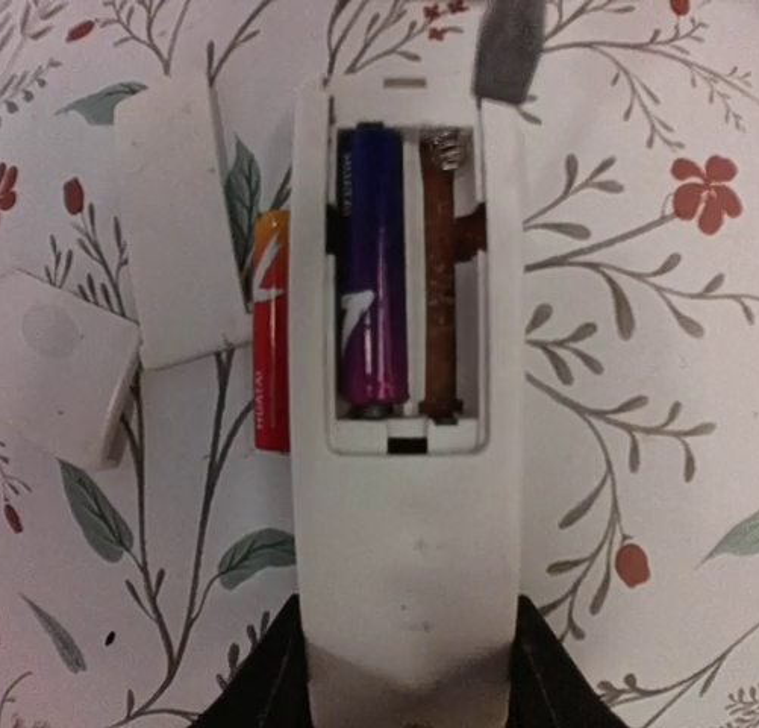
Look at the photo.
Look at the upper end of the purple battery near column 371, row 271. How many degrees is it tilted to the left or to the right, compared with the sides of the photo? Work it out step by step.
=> Ends: upper column 373, row 124; lower column 371, row 418
Result: 0 degrees.
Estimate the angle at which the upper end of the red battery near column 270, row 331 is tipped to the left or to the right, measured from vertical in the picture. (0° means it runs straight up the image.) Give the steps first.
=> Ends: upper column 272, row 211; lower column 272, row 451
Result: 0 degrees.
